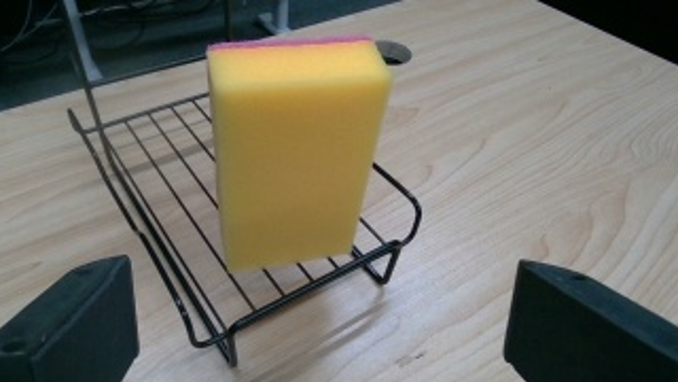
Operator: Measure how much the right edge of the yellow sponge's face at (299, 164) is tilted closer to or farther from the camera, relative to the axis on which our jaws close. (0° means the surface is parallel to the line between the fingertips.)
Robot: 13° farther from the camera
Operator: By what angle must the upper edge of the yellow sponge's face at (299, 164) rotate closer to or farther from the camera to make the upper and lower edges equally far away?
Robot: turn it 39° farther from the camera
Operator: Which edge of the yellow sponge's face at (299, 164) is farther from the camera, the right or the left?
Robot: the right edge
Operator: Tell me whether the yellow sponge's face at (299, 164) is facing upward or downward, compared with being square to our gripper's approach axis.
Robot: downward
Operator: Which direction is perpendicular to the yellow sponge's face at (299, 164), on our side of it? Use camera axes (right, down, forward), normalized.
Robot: (0.31, 0.65, -0.69)
